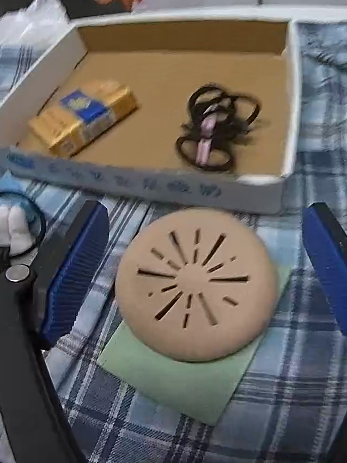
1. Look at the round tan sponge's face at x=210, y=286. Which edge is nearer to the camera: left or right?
Right
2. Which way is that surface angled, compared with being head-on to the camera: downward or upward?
Up
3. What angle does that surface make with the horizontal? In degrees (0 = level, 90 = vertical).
4 degrees
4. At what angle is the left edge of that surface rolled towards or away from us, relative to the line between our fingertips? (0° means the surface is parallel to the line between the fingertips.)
Away by 10 degrees
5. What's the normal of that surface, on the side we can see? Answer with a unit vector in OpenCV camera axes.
[-0.24, -0.44, -0.87]
